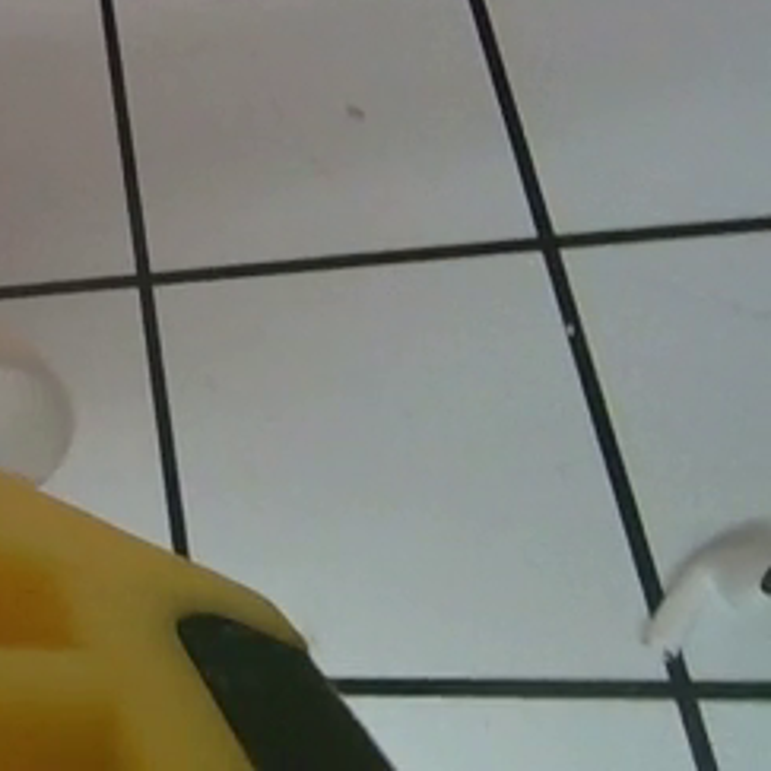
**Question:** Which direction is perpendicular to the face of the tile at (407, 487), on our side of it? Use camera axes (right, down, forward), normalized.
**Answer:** x=0.08, y=-0.21, z=-0.98

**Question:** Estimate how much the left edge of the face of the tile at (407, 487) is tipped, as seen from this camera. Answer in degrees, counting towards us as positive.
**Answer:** 5

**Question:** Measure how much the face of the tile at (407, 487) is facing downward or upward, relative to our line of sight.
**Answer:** 8° up

